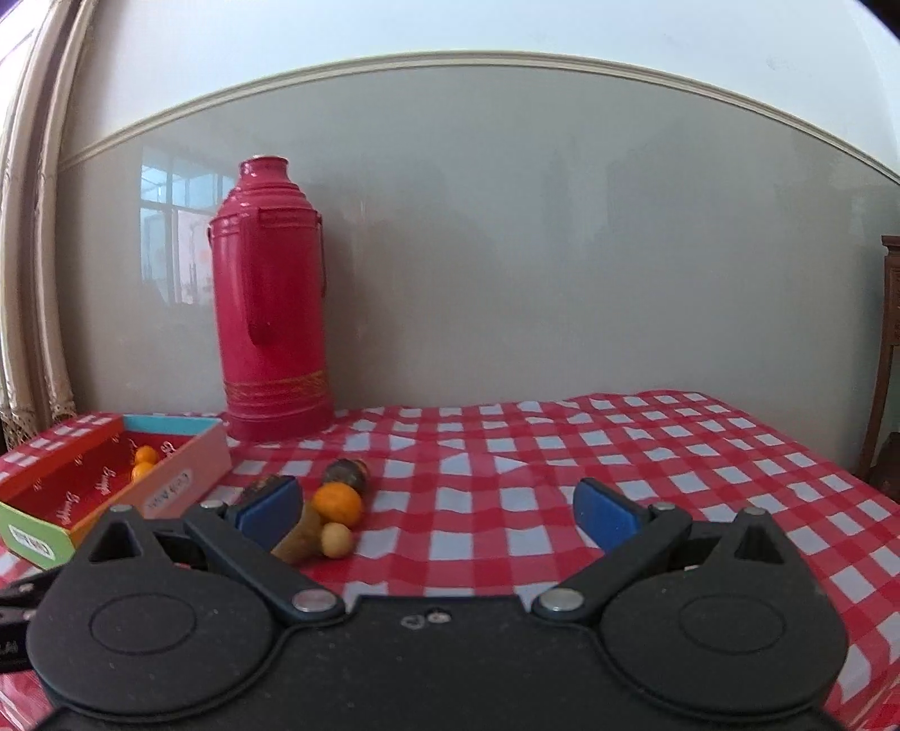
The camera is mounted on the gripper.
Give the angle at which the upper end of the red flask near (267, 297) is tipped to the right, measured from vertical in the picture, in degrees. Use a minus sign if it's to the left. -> -3
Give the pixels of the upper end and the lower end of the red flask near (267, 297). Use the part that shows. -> (266, 156) and (281, 439)
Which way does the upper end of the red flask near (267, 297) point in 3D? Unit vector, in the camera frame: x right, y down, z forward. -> x=-0.01, y=-0.98, z=-0.21
